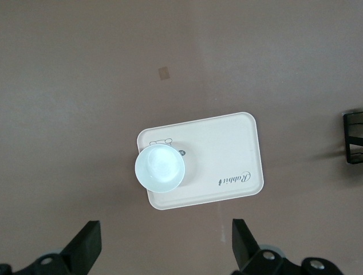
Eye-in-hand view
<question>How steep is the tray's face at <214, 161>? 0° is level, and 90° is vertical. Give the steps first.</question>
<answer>Normal (right, down, forward): (-0.02, 0.11, -0.99)
Up: (-0.02, 0.11, -0.99)
Result: 0 degrees</answer>
